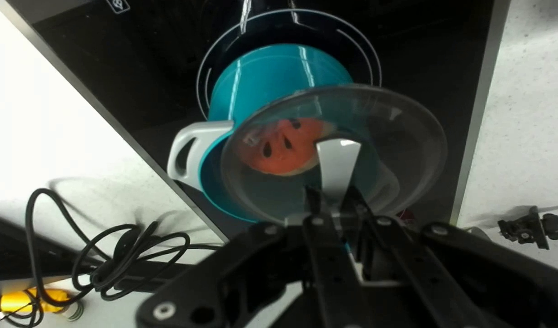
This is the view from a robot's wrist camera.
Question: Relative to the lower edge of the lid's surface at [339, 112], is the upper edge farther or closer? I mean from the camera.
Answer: Closer

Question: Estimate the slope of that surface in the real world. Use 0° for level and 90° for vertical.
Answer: 6°

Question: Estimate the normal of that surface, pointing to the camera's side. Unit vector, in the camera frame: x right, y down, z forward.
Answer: [0.01, 0.72, -0.70]

